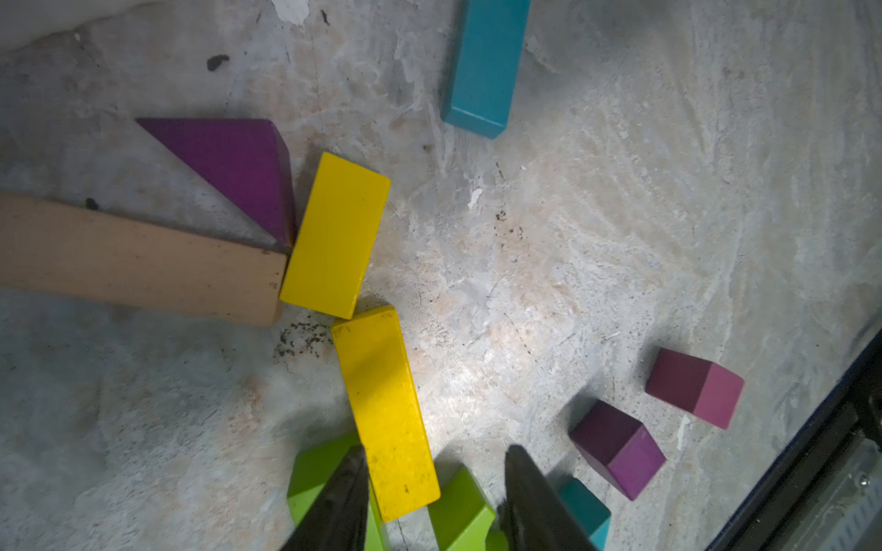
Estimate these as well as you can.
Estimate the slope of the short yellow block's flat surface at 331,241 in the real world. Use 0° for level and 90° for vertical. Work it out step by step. Normal (right, down, forward): x=0.27, y=0.05, z=-0.96
Up: x=0.27, y=0.05, z=-0.96
Result: 0°
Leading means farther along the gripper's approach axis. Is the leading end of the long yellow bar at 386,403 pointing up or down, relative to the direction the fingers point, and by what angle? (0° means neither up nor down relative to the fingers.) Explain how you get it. Ends: upper 364,311; lower 411,512
Axis, lower to upper (right, down, forward): x=-0.21, y=-0.97, z=-0.10
Fingers: x=-0.02, y=-0.44, z=0.90
Result: Up by 70°
